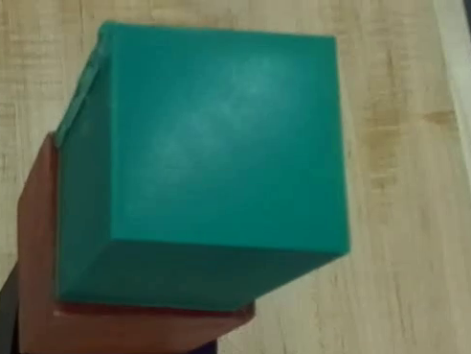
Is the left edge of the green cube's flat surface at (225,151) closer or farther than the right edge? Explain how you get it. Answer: Normal (right, down, forward): (0.41, -0.35, -0.84)
Result: closer
